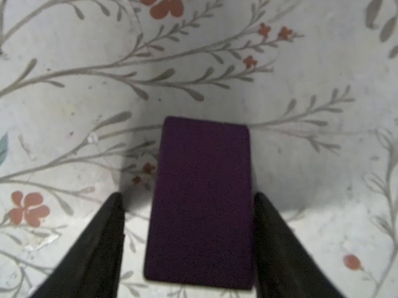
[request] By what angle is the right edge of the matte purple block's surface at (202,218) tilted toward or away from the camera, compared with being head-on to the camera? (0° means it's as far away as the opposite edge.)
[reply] 4° away.
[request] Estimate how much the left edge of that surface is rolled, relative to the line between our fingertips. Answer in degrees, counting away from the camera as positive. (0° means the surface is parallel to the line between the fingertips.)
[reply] -1
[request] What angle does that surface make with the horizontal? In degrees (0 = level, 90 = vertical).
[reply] 39°.
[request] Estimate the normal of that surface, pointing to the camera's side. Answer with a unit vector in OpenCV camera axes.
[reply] (0.06, -0.12, -0.99)
